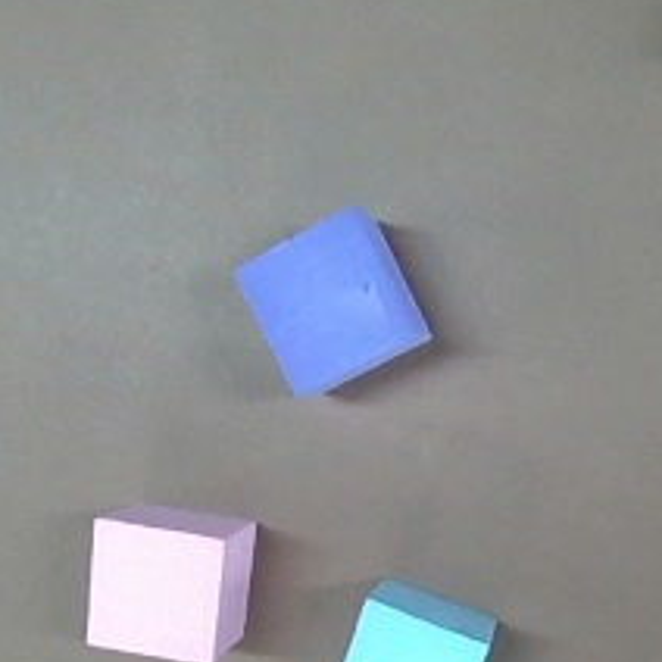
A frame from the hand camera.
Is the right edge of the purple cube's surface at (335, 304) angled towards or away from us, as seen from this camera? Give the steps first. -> Normal (right, down, forward): (-0.17, -0.01, -0.99)
Result: towards
